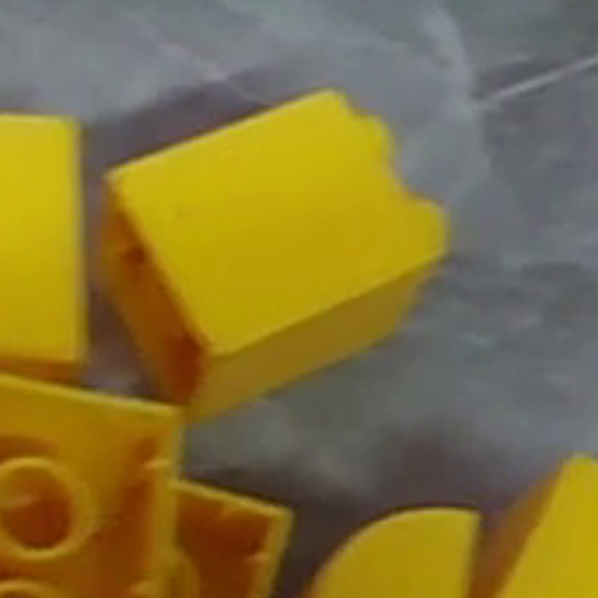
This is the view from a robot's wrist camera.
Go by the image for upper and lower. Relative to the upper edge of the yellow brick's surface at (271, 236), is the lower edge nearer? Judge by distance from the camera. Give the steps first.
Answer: Normal (right, down, forward): (0.20, -0.38, -0.90)
Result: yes
